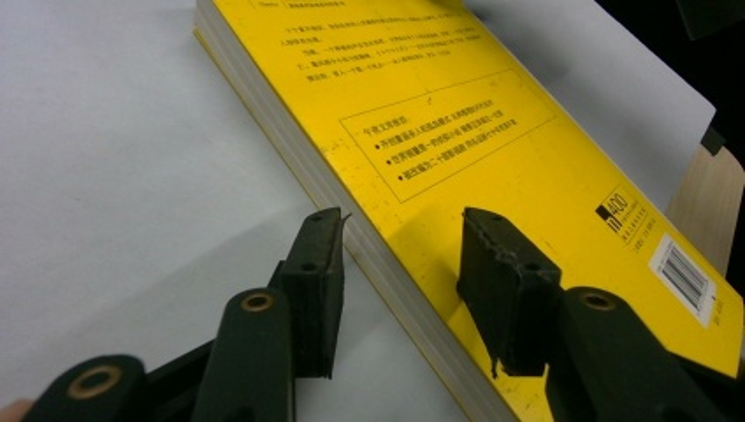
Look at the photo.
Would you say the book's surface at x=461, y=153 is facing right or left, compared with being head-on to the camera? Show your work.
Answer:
Normal (right, down, forward): [0.40, -0.46, -0.79]
Result: Right
